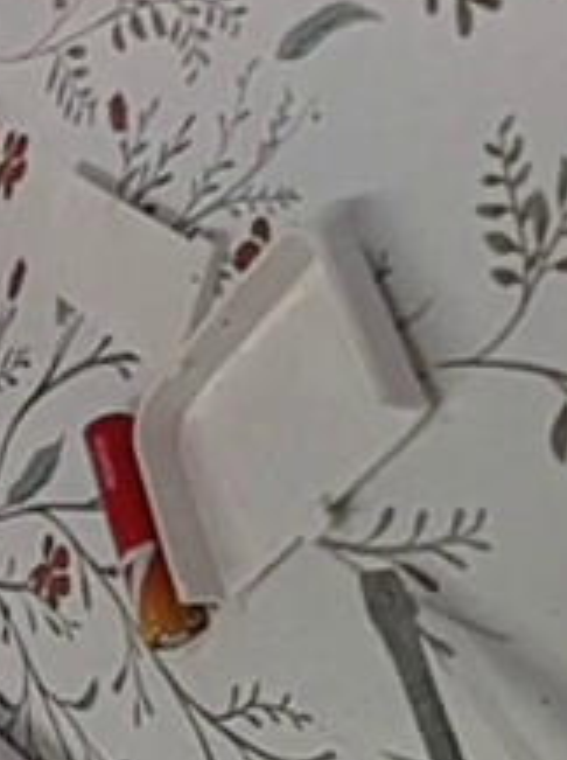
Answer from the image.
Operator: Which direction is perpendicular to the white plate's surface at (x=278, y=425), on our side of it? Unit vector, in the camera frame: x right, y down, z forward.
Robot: (-0.77, -0.08, -0.64)
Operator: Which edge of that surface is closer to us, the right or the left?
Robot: right
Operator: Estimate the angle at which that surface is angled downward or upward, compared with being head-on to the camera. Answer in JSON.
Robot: {"direction": "up", "degrees": 4}
